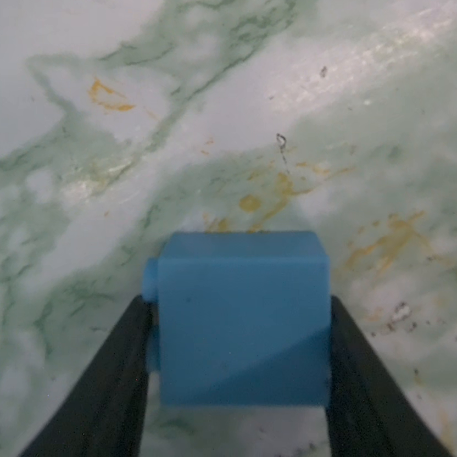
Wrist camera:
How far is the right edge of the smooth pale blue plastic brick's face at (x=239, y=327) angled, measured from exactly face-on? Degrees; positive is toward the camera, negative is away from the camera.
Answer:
-1
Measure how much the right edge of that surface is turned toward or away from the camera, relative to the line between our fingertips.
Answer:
0°.
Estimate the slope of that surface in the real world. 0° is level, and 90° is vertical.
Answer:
1°.
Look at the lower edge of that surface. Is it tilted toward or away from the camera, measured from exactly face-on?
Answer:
Away.
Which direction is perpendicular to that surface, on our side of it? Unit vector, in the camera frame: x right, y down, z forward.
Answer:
(-0.01, 0.34, -0.94)
